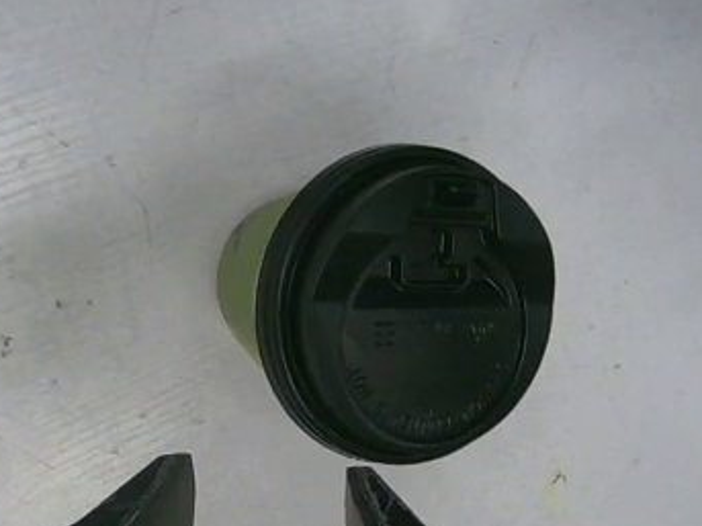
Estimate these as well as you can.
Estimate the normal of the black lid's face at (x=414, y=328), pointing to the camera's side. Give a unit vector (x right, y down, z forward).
x=0.40, y=0.05, z=-0.92
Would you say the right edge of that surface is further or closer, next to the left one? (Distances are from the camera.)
further
